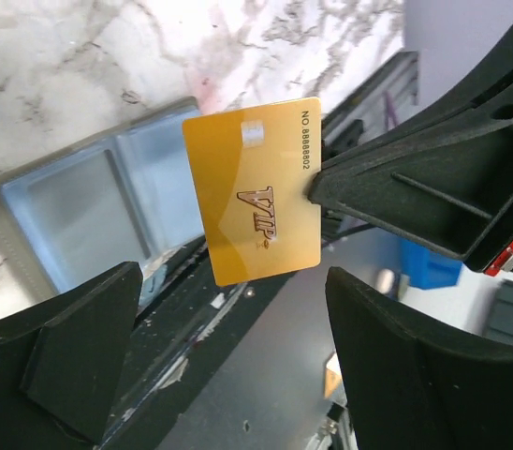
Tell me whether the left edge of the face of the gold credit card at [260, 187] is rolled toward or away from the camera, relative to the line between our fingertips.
Toward the camera
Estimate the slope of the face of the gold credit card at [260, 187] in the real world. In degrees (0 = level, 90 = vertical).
42 degrees
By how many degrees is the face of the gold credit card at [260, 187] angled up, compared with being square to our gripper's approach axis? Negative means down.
17
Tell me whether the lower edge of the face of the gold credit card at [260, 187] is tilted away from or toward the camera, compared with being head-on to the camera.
Away from the camera
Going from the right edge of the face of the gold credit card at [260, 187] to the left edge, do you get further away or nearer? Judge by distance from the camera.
Nearer
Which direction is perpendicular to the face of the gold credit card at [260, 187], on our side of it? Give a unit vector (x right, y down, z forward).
x=0.17, y=0.53, z=-0.83
